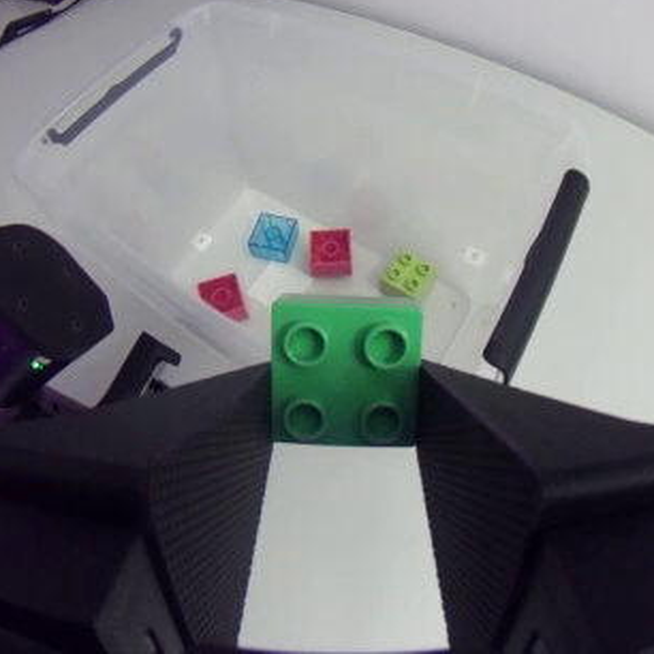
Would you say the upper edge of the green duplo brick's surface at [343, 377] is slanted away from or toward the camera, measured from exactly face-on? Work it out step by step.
Normal (right, down, forward): [-0.05, 0.17, -0.98]
Result: Toward the camera
